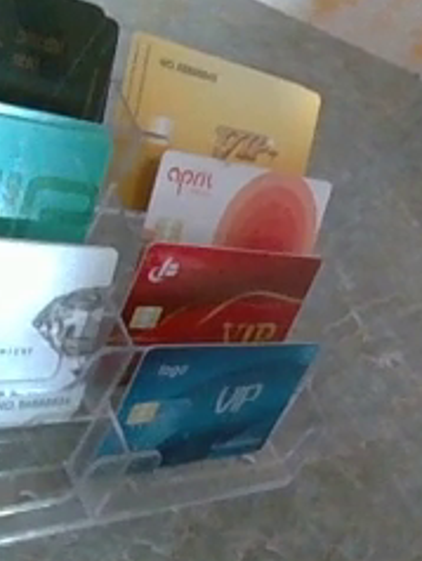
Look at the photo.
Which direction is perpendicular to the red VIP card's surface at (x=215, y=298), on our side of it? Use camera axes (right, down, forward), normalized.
(0.60, 0.50, -0.62)
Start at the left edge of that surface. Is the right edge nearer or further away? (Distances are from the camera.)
Further away
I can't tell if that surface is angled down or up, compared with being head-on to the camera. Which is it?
Down
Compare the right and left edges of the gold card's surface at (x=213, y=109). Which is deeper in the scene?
Right
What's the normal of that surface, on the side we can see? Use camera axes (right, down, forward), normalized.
(0.71, 0.13, -0.69)
